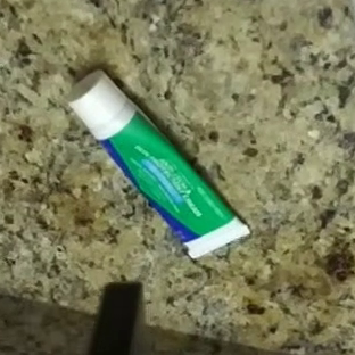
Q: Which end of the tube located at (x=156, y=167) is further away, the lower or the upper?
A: lower
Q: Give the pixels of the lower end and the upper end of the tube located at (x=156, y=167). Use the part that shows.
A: (x=229, y=251) and (x=80, y=81)
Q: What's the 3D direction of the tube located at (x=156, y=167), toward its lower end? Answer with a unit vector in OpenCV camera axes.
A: [0.58, 0.67, 0.47]
